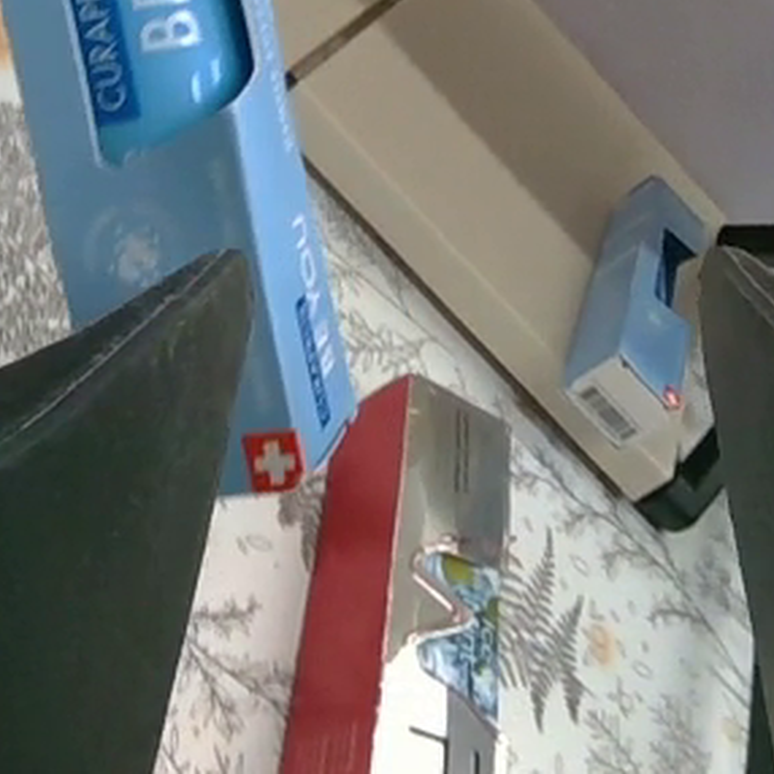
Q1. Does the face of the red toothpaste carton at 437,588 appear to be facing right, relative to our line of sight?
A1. Yes

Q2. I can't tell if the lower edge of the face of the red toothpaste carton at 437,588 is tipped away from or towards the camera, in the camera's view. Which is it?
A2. Towards the camera

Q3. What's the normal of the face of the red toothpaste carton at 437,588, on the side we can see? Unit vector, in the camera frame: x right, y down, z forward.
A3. [0.61, -0.43, -0.67]

